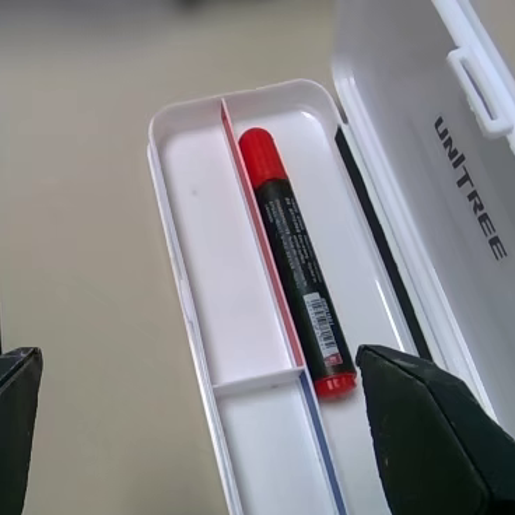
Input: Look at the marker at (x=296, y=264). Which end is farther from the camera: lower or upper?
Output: Upper
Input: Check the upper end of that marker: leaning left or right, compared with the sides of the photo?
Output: Left
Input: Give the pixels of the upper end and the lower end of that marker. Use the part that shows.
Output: (x=250, y=129) and (x=341, y=396)
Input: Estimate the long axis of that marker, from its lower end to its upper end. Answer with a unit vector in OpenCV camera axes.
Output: x=-0.27, y=-0.84, z=0.47
